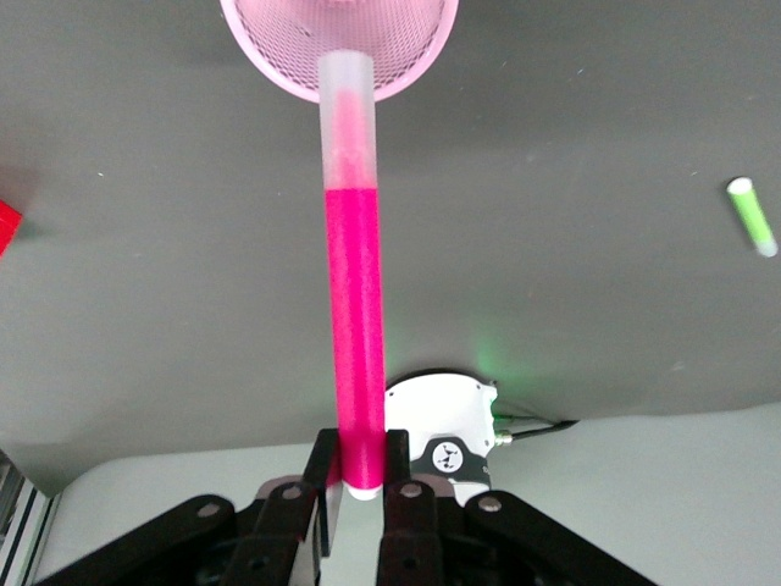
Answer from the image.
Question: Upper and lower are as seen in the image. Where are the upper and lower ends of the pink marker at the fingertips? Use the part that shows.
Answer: (344,51) and (365,499)

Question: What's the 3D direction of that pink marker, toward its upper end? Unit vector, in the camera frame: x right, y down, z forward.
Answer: x=-0.04, y=-0.99, z=-0.16

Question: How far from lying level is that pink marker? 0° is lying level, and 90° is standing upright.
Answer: 45°.

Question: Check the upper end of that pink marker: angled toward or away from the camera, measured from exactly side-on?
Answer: Toward.

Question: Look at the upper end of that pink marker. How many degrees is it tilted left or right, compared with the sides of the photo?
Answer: Left by 3°.

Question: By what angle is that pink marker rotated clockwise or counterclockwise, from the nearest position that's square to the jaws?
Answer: Counterclockwise by 1°.

